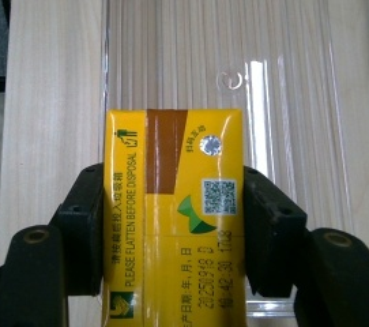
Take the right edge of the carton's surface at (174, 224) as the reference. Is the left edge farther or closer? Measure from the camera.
Closer
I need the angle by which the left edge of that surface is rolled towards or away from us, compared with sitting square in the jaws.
1° towards us
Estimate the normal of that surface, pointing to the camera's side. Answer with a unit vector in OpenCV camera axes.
x=0.17, y=-0.15, z=-0.97
